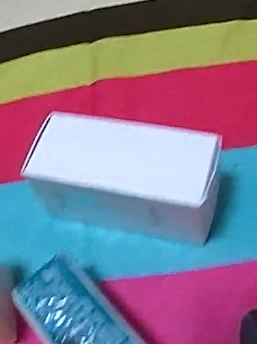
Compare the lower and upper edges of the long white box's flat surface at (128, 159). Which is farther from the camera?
upper
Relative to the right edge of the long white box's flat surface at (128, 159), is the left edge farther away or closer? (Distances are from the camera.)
farther away
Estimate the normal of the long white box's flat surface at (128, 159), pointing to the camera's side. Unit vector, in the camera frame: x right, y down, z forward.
x=-0.19, y=-0.48, z=-0.85
